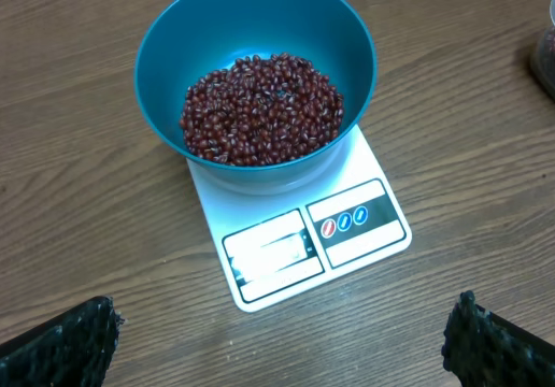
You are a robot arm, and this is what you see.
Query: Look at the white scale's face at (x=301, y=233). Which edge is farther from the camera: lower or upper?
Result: upper
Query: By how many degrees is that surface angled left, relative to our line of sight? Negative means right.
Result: -3
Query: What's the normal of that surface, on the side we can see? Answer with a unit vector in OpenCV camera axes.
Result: [-0.01, -0.26, -0.97]
